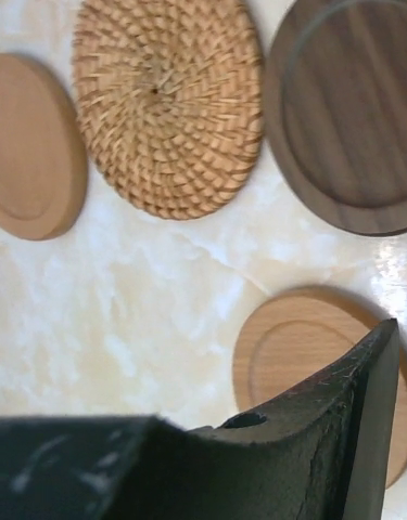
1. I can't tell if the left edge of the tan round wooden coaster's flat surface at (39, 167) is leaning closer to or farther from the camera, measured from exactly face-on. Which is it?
Farther
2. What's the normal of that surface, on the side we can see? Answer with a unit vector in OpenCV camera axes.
[-0.76, 0.17, -0.63]
